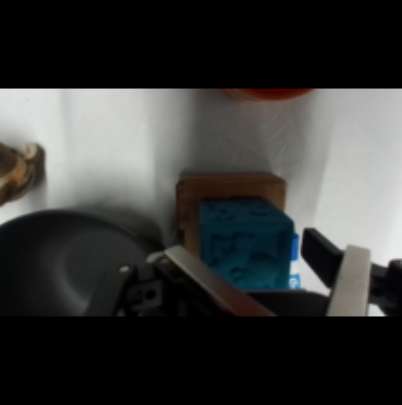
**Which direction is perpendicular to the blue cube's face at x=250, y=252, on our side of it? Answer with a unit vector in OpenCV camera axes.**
(-0.01, 0.22, -0.98)

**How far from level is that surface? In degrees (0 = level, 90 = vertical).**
2°

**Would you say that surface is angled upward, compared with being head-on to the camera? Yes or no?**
no

